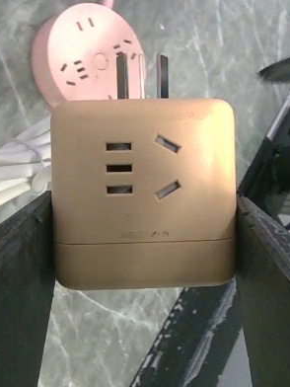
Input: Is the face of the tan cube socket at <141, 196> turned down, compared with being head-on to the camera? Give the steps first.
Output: Normal (right, down, forward): x=0.01, y=0.21, z=-0.98
Result: Yep.
